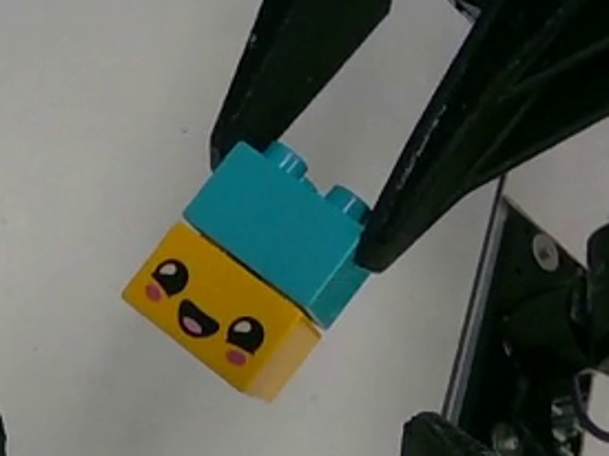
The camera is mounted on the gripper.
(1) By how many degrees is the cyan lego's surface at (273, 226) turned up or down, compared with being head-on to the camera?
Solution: 16 degrees up
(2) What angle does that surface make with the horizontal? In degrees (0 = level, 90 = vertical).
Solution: 44 degrees
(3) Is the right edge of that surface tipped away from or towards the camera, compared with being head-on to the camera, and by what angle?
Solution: 8 degrees towards the camera
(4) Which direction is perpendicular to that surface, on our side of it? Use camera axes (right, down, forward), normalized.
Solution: (-0.10, -0.28, -0.96)
